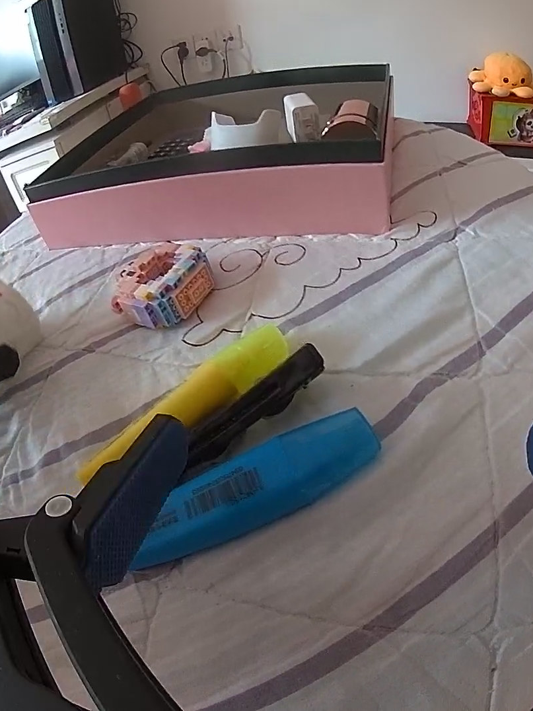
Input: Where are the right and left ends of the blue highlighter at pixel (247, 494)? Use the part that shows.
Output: (369, 423) and (123, 554)
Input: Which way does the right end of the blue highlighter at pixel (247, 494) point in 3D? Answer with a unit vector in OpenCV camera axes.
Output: (0.88, -0.48, 0.03)
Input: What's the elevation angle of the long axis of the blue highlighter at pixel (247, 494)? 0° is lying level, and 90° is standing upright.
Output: 5°
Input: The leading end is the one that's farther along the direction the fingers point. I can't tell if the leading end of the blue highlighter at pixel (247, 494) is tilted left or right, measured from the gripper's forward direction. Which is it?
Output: right
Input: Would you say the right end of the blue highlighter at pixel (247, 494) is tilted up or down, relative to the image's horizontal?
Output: up
